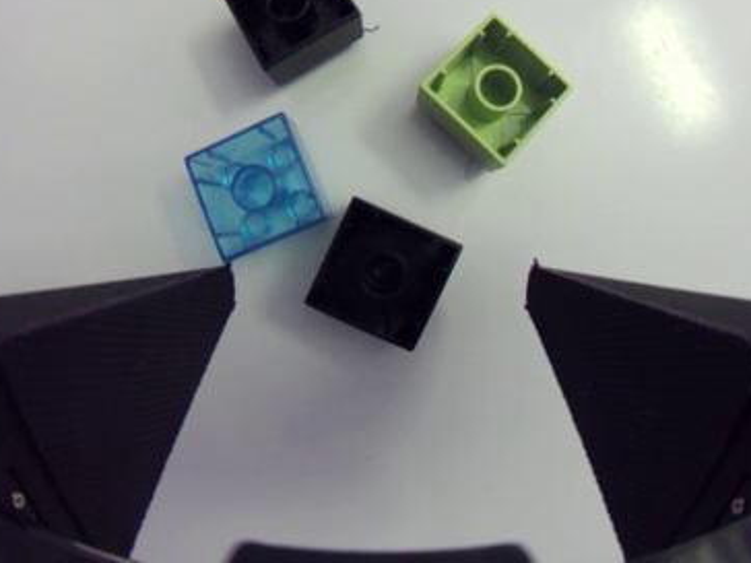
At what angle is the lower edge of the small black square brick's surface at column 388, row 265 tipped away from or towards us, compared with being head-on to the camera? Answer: 1 deg away from us
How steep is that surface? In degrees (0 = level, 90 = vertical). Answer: 6 deg
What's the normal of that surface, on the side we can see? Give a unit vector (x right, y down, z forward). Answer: [-0.01, 0.05, -1.00]
